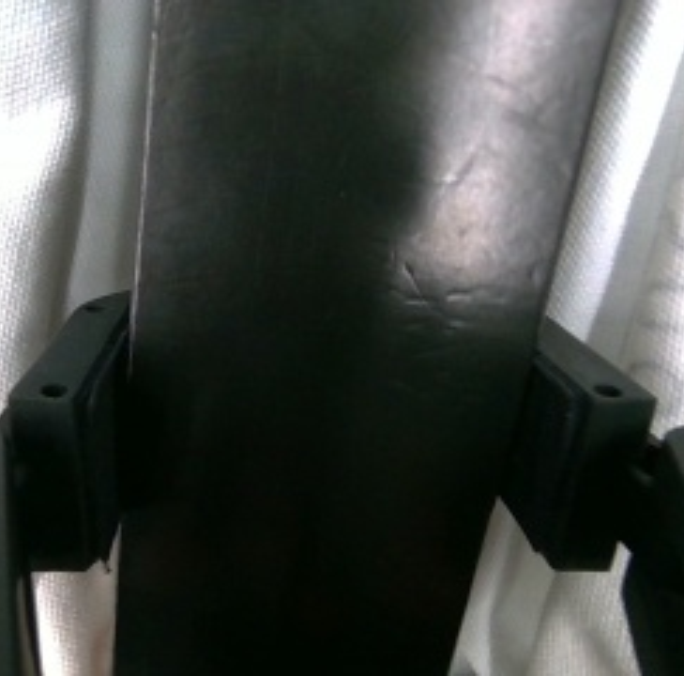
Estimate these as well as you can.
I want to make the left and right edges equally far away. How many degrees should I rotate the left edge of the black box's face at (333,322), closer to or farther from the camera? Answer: Turn it 4 degrees farther from the camera
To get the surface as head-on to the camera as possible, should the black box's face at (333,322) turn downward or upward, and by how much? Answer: Turn it 15 degrees upward
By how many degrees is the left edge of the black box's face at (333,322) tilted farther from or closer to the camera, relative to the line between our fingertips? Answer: 3 degrees farther from the camera
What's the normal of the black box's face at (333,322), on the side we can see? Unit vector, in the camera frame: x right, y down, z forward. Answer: (0.08, 0.28, -0.96)
